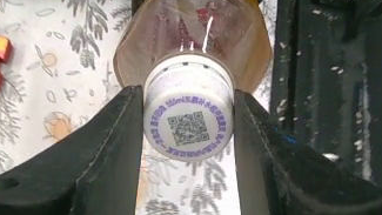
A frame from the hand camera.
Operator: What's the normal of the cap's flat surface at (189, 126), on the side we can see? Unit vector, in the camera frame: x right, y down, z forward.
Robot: [0.01, 0.55, -0.84]
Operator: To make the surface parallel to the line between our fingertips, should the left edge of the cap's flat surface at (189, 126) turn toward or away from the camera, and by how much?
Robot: turn it 1 degree away from the camera
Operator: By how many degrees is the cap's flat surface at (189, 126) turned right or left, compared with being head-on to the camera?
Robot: 1 degree right
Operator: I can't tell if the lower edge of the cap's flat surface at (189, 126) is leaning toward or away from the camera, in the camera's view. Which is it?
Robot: away
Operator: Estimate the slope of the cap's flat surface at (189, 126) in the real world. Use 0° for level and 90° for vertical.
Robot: 42 degrees
